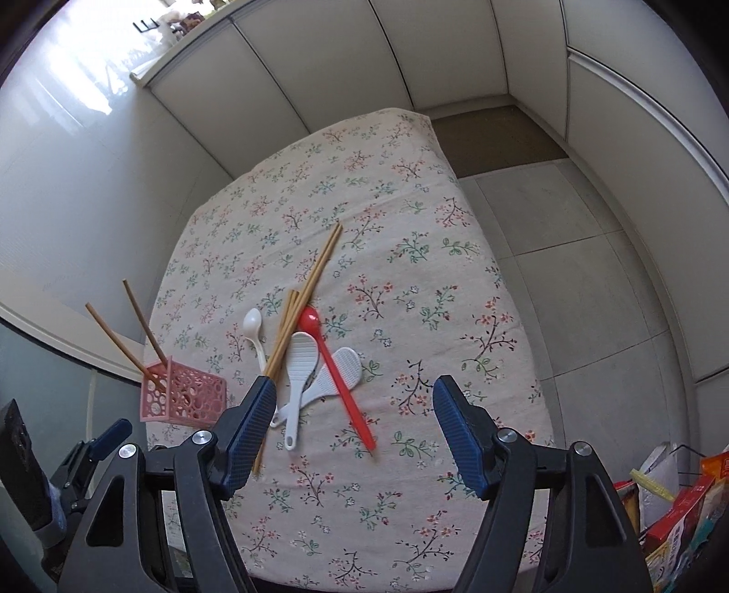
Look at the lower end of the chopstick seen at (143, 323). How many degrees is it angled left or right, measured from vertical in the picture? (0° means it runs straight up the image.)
right by 26 degrees

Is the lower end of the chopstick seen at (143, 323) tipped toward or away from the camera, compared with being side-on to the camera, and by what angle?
away by 35 degrees

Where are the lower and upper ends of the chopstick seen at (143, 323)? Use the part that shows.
(167, 365) and (124, 279)

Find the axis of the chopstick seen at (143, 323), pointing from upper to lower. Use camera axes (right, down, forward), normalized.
[-0.10, 0.78, 0.61]

